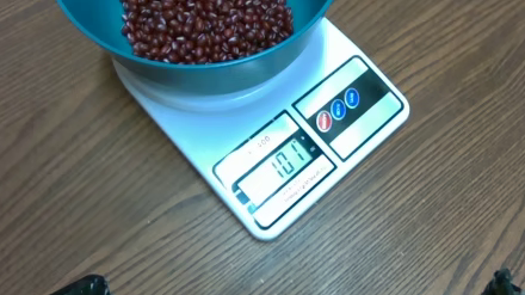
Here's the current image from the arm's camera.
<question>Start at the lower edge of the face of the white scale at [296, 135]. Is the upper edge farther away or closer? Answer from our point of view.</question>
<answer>farther away</answer>
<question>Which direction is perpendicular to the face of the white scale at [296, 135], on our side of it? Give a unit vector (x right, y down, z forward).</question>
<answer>x=0.03, y=-0.29, z=-0.96</answer>
